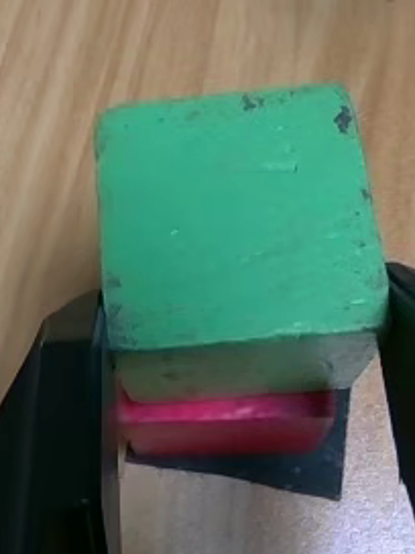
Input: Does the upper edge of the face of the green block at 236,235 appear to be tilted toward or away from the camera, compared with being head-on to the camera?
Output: Away.
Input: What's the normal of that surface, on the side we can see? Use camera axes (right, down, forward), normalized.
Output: [-0.01, -0.37, -0.93]
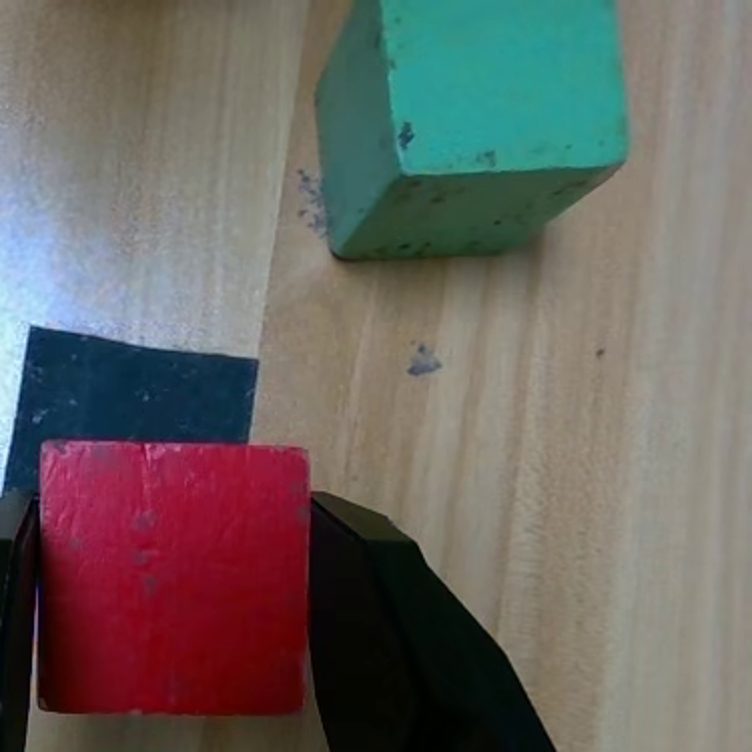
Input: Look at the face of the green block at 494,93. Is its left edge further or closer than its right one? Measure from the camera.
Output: Closer.
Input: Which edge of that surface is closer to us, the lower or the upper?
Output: Lower.
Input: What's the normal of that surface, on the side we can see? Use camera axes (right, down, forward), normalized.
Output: [0.32, -0.15, -0.93]
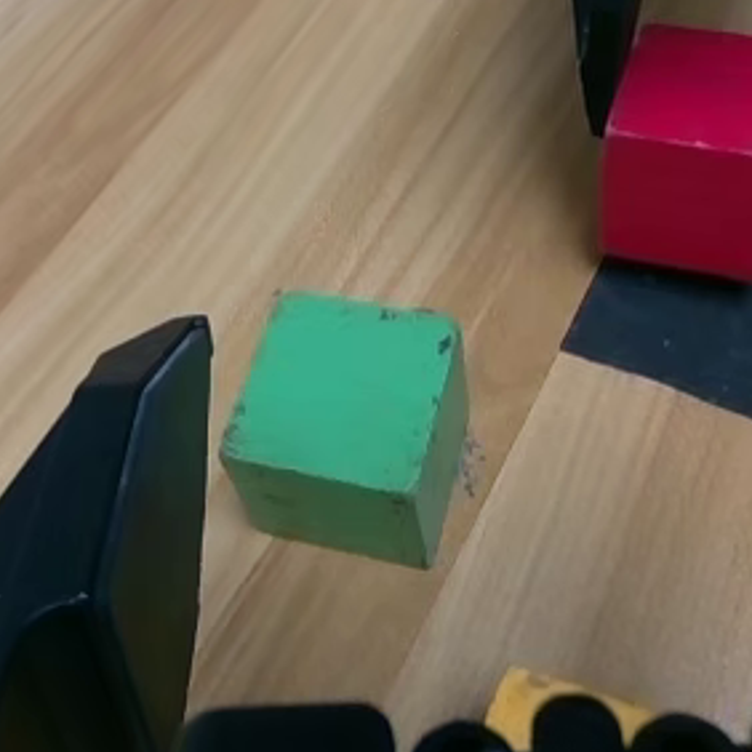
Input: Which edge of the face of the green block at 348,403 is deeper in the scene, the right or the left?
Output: Left.
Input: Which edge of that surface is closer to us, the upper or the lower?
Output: Lower.
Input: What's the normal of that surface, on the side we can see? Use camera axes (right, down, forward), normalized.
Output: [-0.12, -0.46, -0.88]
